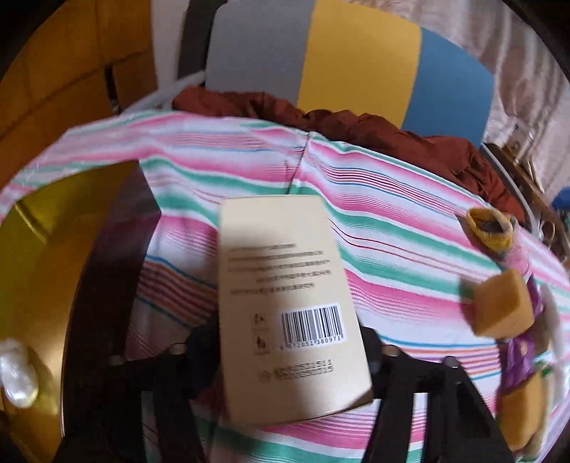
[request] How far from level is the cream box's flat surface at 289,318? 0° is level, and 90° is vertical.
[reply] 4°
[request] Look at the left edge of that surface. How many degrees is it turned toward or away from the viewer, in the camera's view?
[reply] toward by 4°
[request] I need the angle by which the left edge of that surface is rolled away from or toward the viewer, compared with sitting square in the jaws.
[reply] toward by 1°
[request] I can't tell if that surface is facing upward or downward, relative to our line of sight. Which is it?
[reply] up
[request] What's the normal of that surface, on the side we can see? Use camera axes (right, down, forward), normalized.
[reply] (0.05, -0.61, -0.79)
